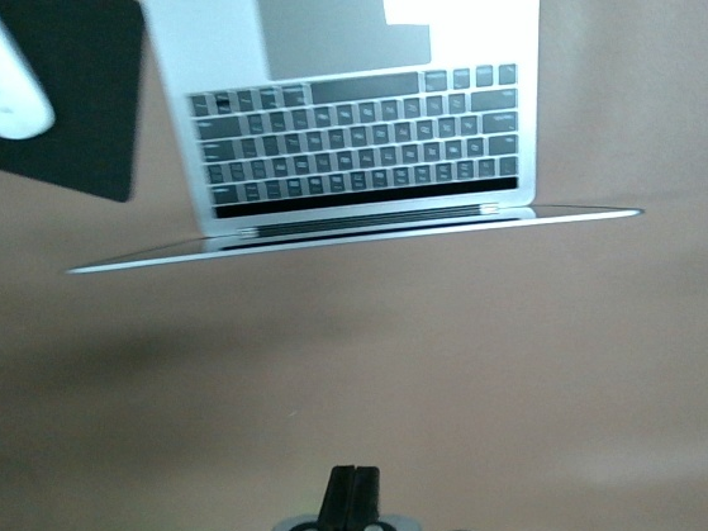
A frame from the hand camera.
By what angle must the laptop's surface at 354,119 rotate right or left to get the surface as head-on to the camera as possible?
turn it right by 2°

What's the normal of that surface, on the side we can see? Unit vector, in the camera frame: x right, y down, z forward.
(-0.03, 0.30, -0.95)

